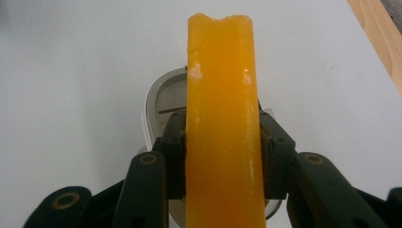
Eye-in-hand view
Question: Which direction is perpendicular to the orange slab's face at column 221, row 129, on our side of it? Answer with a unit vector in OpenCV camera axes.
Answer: x=-0.08, y=-0.19, z=-0.98

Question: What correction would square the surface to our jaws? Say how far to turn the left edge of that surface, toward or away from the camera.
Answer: Turn it toward the camera by 5°.

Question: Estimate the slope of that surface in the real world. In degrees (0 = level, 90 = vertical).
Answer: 6°.

